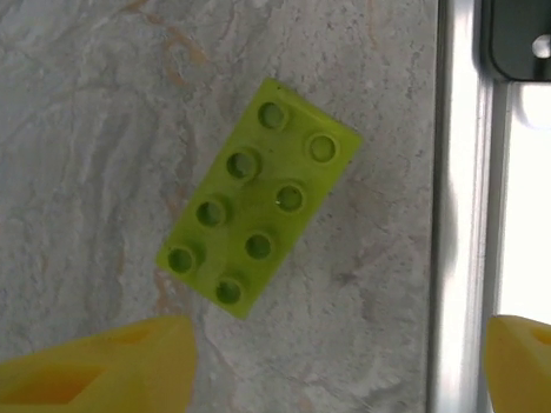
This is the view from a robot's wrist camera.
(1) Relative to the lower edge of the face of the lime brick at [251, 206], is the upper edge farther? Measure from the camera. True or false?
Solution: false
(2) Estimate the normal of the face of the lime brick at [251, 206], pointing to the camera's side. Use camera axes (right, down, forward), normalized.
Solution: (-0.17, 0.23, -0.96)
